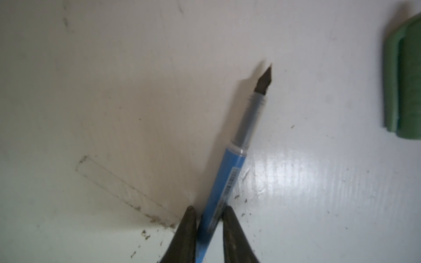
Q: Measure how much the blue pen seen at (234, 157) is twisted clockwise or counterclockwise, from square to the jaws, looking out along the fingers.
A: CW by 22°.
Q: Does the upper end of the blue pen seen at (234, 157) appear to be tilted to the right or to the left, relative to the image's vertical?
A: Right.
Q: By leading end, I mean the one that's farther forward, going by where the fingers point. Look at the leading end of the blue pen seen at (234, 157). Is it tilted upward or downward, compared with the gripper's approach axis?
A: Up.
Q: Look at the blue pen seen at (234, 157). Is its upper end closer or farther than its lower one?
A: Closer.
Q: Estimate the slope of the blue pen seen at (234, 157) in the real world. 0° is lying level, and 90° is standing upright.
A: 4°.
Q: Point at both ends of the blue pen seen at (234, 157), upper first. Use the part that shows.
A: (271, 64) and (193, 260)
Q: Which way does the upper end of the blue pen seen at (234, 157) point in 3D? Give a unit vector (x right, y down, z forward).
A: (0.36, -0.92, -0.16)
